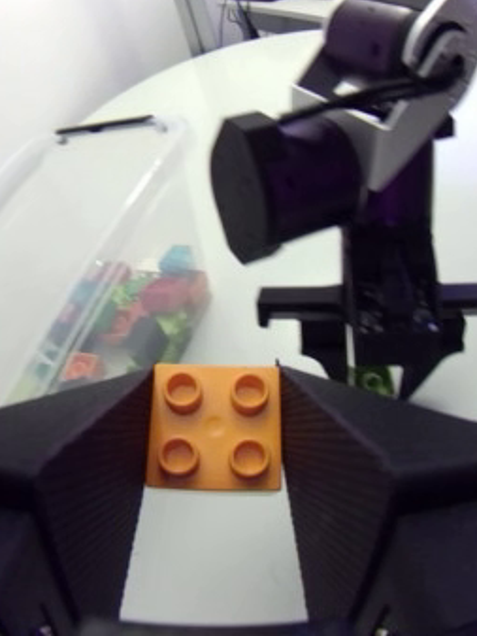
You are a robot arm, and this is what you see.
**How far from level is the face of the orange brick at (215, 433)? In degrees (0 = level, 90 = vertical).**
22°.

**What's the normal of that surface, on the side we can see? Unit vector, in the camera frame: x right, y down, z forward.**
[0.03, -0.33, -0.94]

